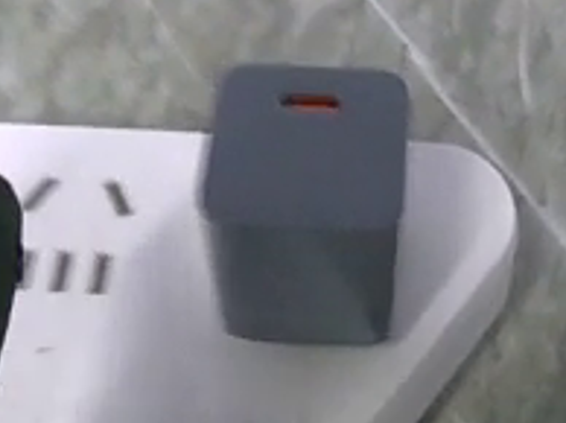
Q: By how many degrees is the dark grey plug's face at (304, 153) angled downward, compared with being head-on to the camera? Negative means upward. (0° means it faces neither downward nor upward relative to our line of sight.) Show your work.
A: Normal (right, down, forward): x=-0.05, y=-0.52, z=-0.85
Result: -34
